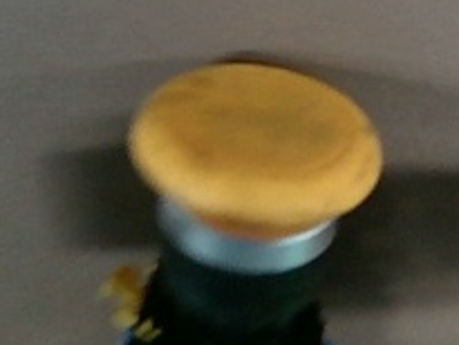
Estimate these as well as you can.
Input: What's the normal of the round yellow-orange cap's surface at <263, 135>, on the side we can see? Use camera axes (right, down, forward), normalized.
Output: x=0.10, y=-0.73, z=-0.67
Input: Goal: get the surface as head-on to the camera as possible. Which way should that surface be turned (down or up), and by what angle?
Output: turn it down by 50°
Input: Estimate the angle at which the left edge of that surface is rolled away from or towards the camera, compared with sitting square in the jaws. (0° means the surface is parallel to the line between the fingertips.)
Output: towards by 8°
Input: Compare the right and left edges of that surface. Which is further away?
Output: right
